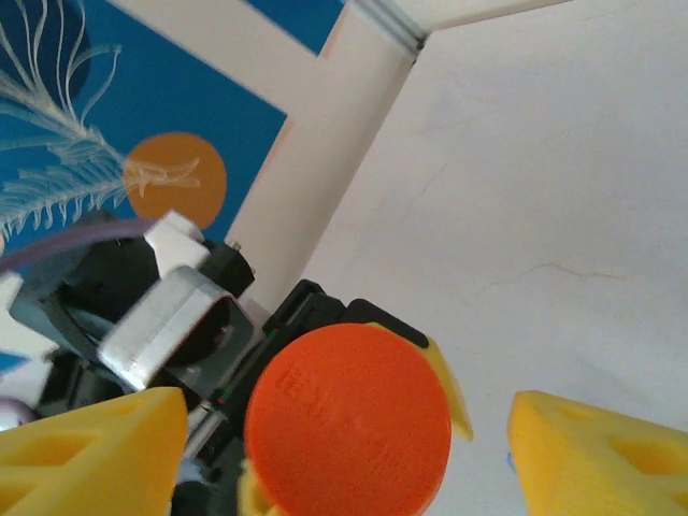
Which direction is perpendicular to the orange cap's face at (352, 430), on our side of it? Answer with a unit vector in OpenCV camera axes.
(-0.08, -0.45, -0.89)
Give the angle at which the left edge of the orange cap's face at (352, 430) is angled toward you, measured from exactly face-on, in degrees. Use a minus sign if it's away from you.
-4
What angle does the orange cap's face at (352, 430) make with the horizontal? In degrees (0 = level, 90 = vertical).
46°
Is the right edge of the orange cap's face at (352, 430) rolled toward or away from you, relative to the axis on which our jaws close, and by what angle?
5° toward
